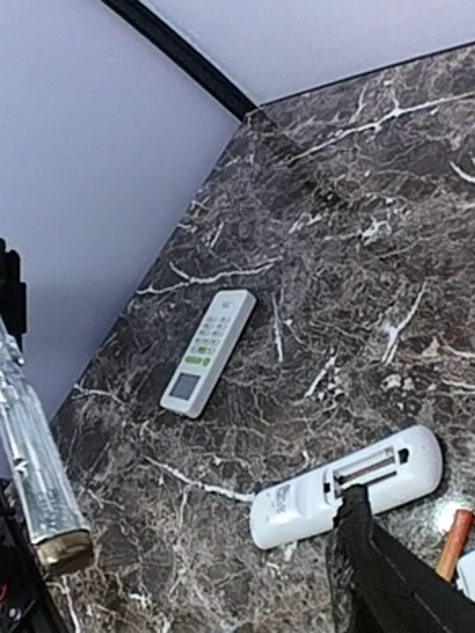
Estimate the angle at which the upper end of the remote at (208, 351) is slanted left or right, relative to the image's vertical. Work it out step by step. Ends: upper (241, 287); lower (174, 413)
Result: 28 degrees right
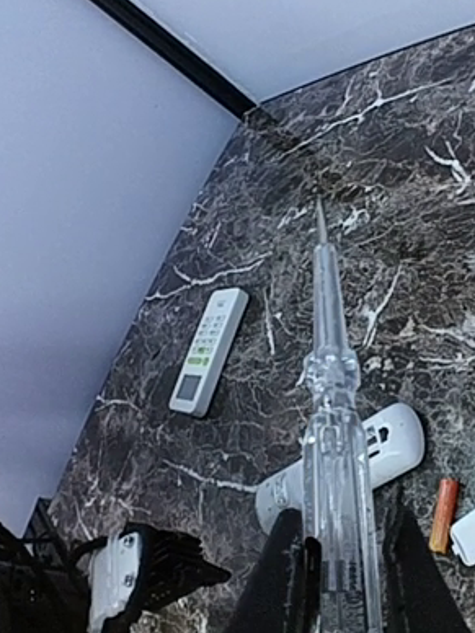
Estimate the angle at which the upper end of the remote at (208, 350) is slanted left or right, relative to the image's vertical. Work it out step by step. Ends: upper (234, 286); lower (183, 414)
Result: 22 degrees right
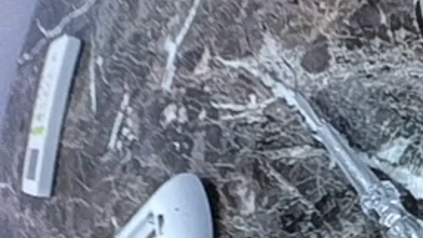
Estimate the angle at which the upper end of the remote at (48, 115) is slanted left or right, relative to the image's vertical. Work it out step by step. Ends: upper (66, 35); lower (36, 196)
Result: 11 degrees right
